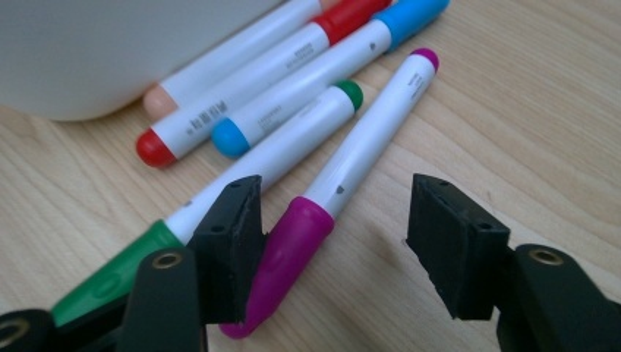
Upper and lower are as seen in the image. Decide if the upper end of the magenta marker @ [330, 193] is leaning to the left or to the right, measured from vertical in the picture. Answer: right
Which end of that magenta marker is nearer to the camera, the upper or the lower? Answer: lower
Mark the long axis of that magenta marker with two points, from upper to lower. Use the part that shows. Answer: [431, 50] and [229, 337]
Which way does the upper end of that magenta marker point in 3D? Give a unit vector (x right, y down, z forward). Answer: [0.56, -0.75, 0.34]
